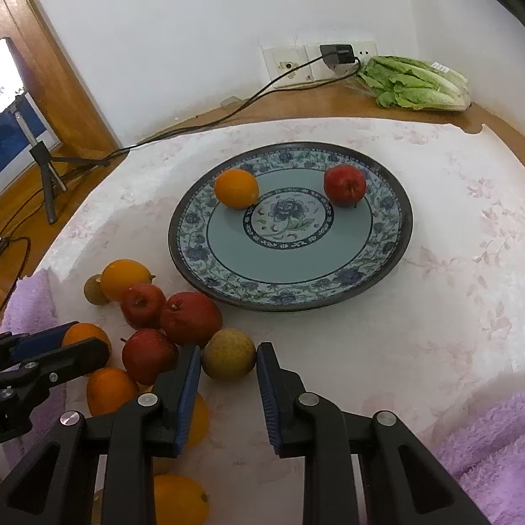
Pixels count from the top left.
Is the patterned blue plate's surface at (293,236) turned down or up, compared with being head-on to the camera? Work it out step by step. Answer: Normal (right, down, forward): x=-0.20, y=-0.61, z=-0.76
Result: up
